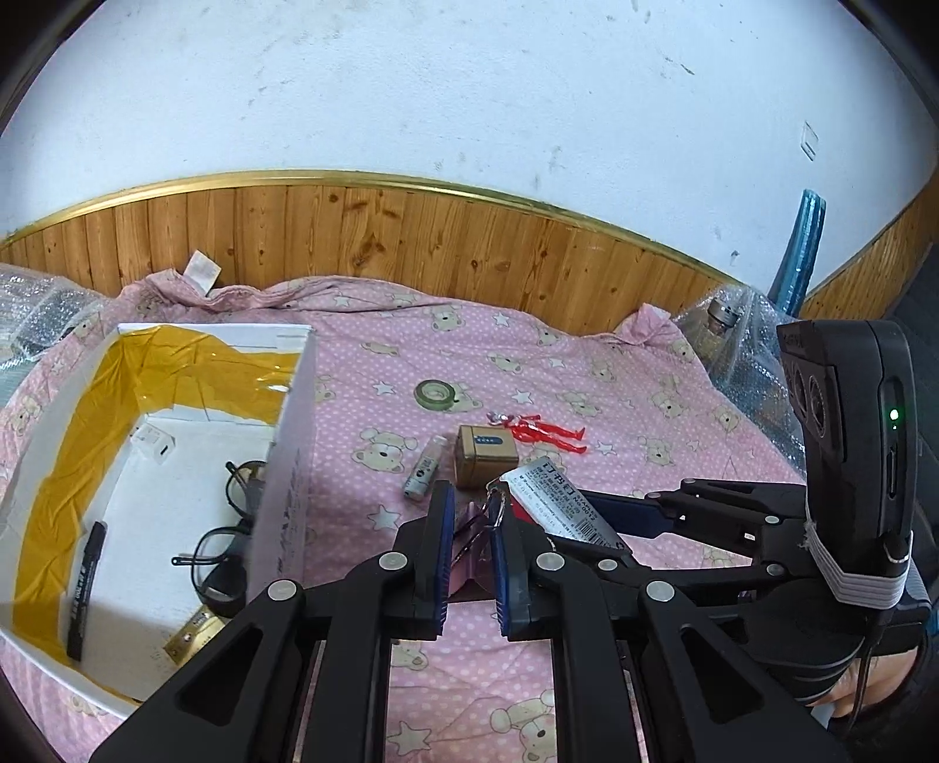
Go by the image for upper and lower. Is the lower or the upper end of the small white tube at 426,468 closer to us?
the lower end
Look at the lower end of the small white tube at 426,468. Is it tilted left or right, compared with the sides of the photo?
left
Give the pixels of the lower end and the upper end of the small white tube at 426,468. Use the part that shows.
410,500 and 442,435
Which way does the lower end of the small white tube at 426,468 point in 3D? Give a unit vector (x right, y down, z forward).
x=-0.21, y=0.43, z=-0.88
